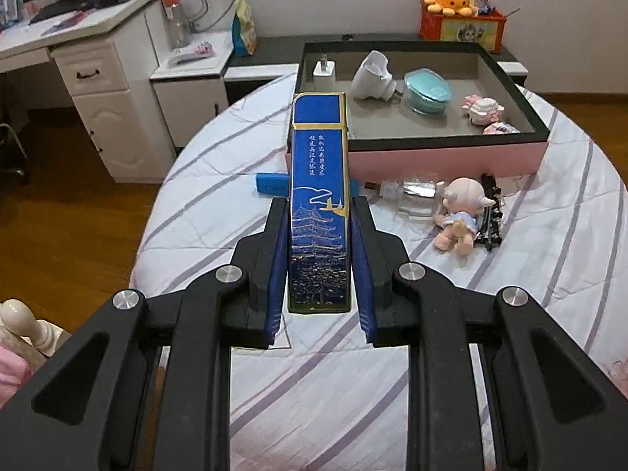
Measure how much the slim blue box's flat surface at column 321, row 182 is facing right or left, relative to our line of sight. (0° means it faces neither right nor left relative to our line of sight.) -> 1° left.
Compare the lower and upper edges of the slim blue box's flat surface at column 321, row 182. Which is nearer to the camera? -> Lower.
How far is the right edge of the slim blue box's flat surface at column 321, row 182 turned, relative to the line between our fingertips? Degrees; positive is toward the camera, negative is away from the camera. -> 3
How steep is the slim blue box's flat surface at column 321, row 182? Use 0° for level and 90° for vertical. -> 29°.
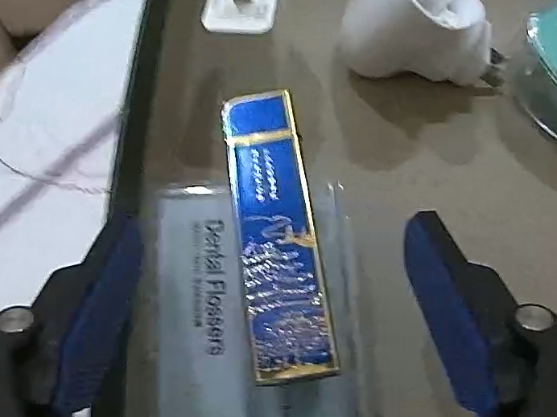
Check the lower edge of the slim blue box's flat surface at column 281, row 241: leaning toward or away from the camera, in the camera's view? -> Toward.
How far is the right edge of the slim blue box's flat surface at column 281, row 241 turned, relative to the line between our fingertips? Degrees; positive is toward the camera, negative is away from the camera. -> 5
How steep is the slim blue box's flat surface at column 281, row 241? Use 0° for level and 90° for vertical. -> 2°.
